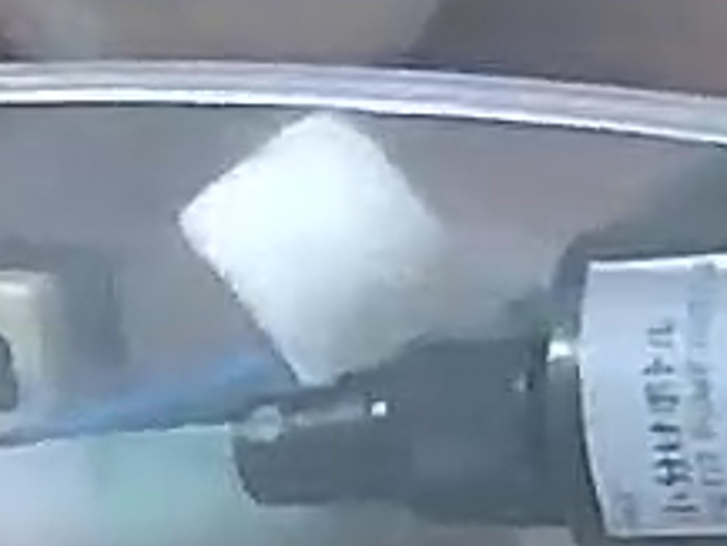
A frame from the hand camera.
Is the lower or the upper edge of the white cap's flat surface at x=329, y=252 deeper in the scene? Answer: the lower edge
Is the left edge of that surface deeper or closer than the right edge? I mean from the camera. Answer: deeper
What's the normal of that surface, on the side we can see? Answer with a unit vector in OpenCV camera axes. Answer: [-0.35, 0.43, -0.83]
